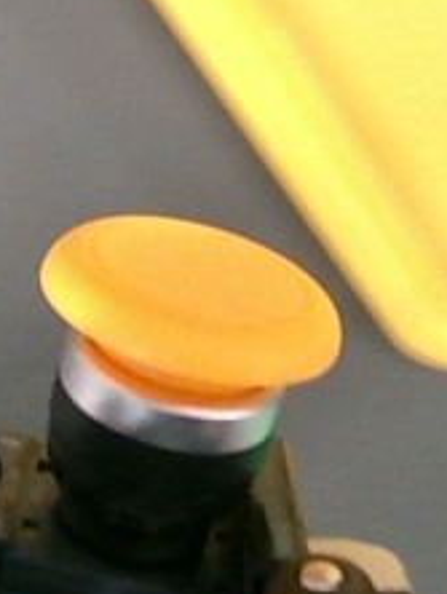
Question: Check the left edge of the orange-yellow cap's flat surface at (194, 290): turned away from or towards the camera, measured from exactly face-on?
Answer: towards

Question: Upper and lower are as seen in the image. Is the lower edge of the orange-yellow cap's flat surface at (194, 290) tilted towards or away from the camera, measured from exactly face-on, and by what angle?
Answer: towards by 61 degrees

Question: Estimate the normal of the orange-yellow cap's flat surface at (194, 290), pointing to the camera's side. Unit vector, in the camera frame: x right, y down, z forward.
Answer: x=0.24, y=-0.85, z=-0.47

